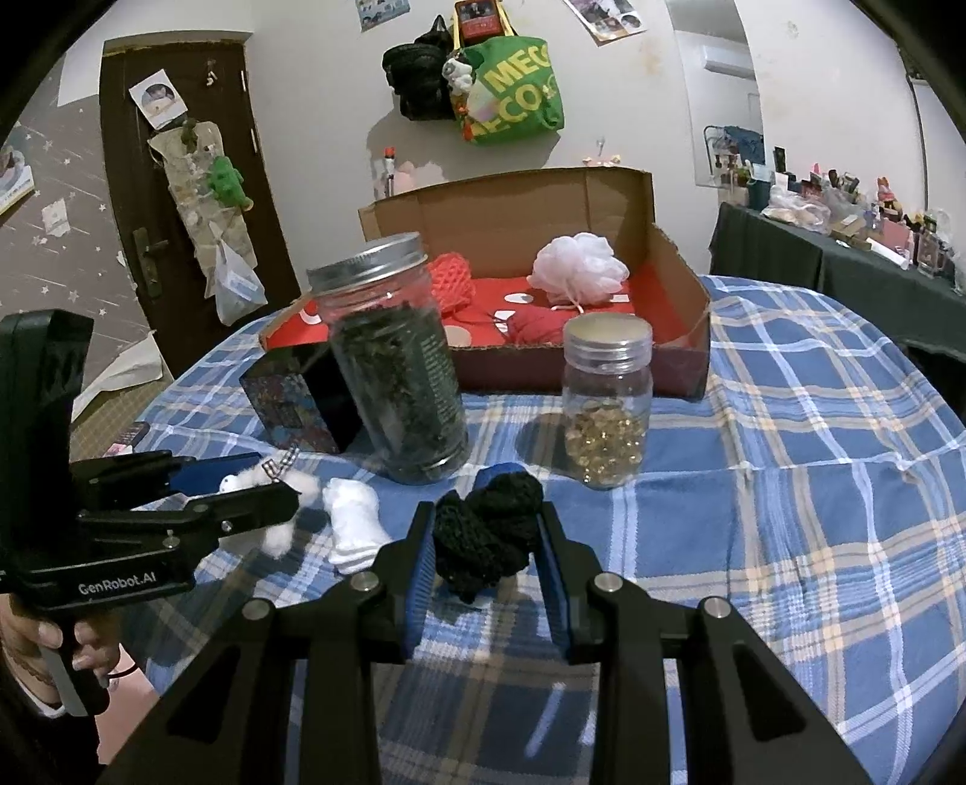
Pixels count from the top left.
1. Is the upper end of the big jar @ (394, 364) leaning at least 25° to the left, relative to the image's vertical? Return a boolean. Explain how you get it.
Ends: upper (362, 243); lower (432, 483)
Result: false
